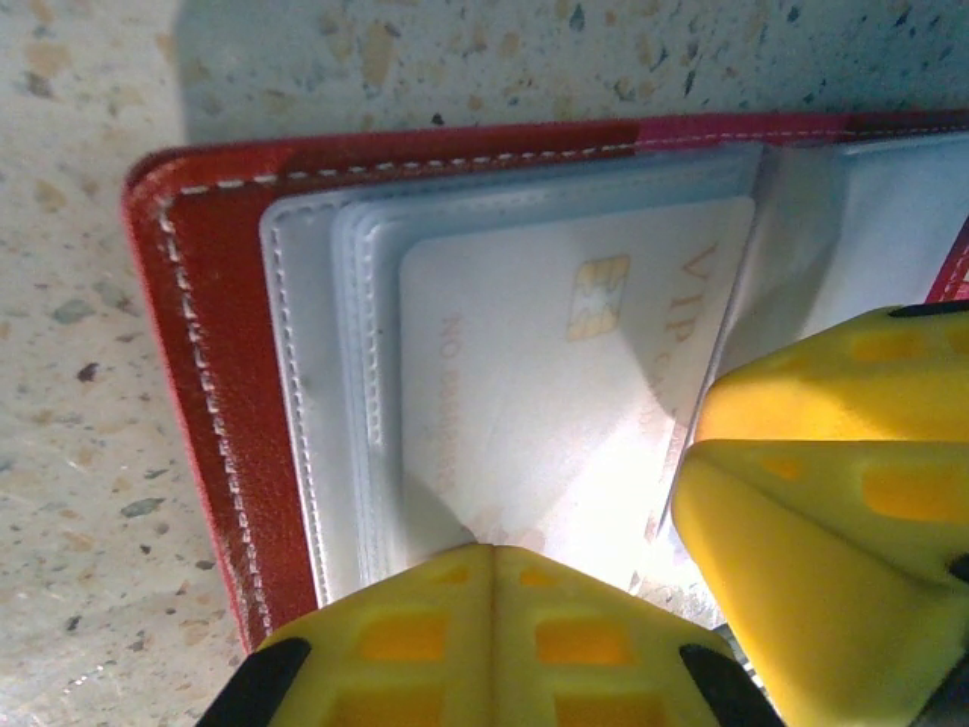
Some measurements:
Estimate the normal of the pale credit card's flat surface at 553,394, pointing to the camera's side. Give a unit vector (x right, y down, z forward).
(0.48, 0.49, -0.73)
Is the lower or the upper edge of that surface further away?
lower
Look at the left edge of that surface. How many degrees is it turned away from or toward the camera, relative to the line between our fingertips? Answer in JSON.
{"direction": "toward", "degrees": 30}
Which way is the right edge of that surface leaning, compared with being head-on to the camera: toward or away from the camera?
away
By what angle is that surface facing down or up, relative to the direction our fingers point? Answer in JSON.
{"direction": "down", "degrees": 7}
